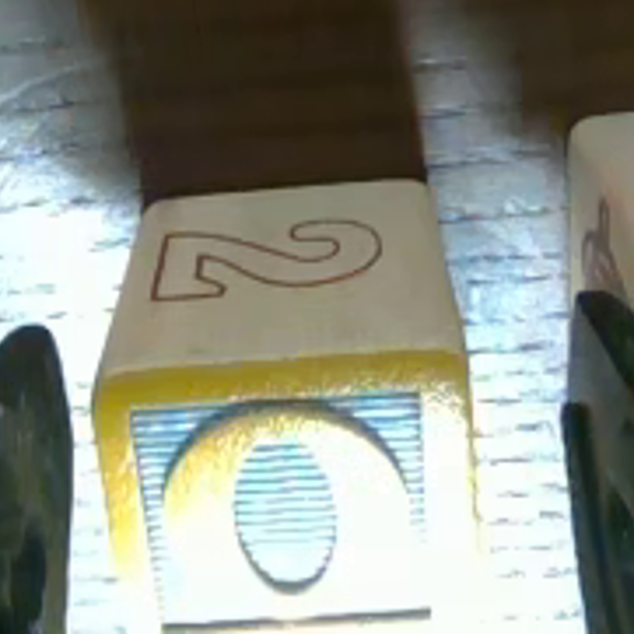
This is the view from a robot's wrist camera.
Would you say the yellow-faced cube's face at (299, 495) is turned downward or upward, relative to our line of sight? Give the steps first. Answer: Normal (right, down, forward): [0.02, 0.38, -0.92]
Result: Down.
